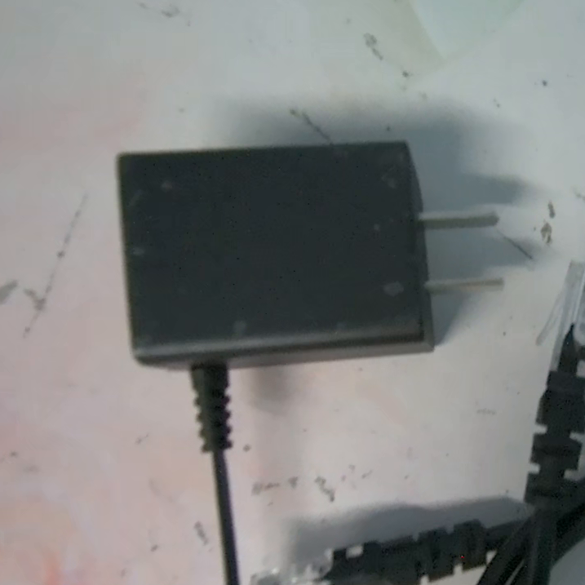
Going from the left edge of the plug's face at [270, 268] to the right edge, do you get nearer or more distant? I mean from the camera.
nearer
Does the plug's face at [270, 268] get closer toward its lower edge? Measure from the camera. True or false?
true
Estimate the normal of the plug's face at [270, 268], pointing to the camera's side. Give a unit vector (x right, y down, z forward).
x=-0.30, y=-0.17, z=-0.94
